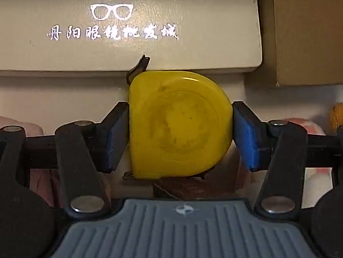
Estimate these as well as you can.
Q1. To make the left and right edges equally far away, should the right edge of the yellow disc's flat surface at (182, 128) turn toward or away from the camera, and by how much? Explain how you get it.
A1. Normal (right, down, forward): x=0.03, y=0.12, z=-0.99
Result: turn it toward the camera by 4°

